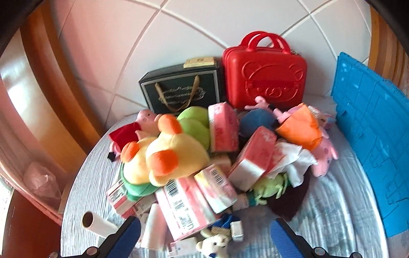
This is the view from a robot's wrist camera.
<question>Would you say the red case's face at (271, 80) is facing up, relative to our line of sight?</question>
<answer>no</answer>
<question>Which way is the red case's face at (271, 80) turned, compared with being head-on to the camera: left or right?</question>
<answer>right</answer>
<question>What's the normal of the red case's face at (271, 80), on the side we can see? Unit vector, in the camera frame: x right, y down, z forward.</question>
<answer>[0.09, 0.56, -0.82]</answer>
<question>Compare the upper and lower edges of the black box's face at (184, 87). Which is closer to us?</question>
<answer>upper</answer>
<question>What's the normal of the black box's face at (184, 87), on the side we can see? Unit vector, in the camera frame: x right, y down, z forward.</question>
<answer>[-0.03, 0.60, -0.80]</answer>
